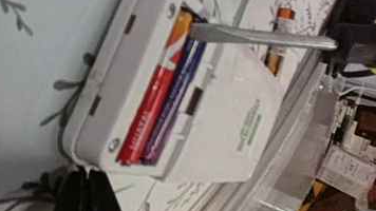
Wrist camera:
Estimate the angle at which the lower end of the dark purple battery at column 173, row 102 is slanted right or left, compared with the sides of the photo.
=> 22° left
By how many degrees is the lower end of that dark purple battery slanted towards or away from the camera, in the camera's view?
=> 1° away
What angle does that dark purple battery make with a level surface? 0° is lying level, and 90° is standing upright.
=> 0°
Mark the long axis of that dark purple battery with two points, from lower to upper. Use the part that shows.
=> column 147, row 164 and column 196, row 39
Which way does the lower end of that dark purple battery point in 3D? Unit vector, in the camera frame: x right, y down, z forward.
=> x=-0.36, y=0.93, z=0.01
